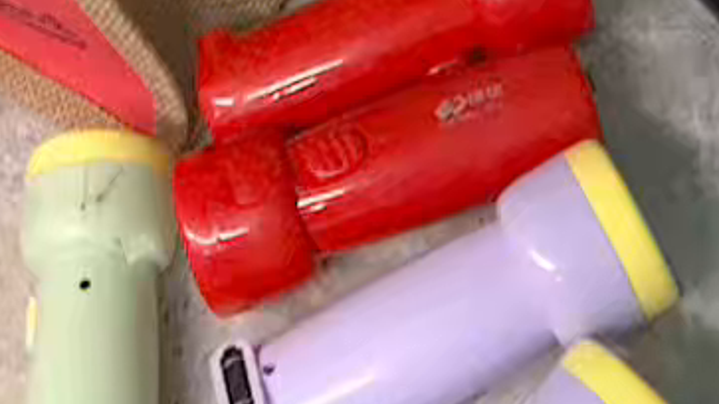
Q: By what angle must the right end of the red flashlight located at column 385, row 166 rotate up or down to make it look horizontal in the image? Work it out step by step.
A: Ends: right column 586, row 80; left column 185, row 252
Result: Turn it 23 degrees down
